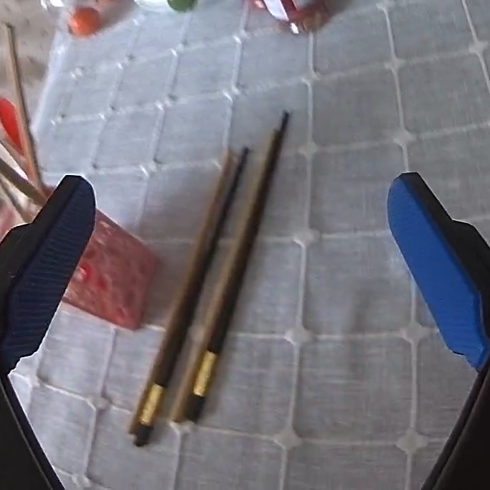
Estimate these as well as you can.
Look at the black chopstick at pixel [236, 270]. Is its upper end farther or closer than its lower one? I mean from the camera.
farther
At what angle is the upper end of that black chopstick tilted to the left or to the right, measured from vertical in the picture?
18 deg right
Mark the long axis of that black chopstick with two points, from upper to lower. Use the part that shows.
[285, 111] and [182, 423]
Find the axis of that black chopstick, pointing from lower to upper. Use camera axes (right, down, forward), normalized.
[0.29, -0.92, 0.25]
